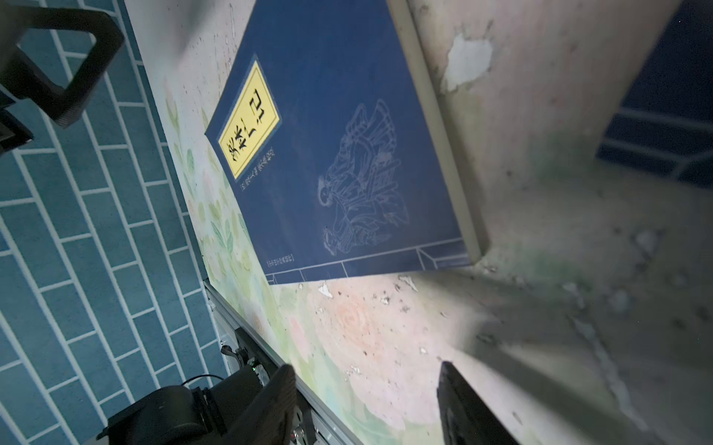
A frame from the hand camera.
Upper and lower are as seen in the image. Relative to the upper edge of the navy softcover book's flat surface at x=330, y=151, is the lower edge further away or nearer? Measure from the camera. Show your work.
Normal (right, down, forward): (-0.71, 0.28, -0.65)
Result: further away
